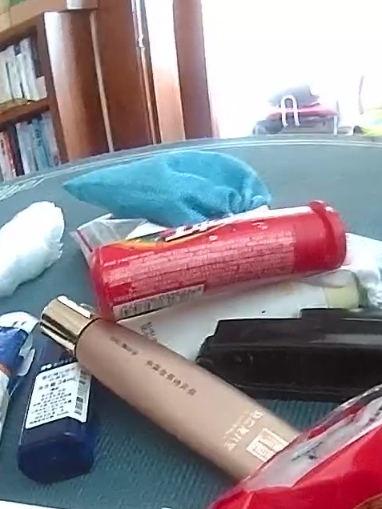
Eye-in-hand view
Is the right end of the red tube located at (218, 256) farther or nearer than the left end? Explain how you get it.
Ends: right (346, 235); left (93, 290)
Axis, left to right (right, down, forward): x=0.97, y=-0.21, z=0.14
Result: farther
